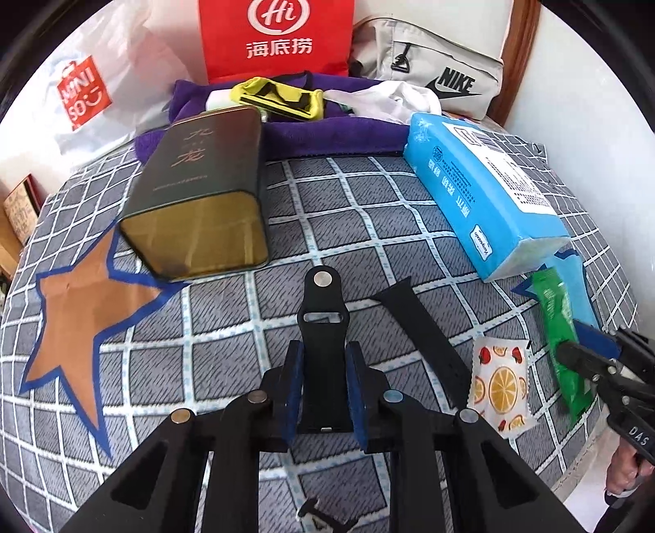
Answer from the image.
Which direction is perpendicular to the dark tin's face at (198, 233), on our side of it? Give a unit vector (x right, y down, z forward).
[0.19, 0.83, -0.52]
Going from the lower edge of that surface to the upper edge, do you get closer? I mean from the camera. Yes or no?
Yes
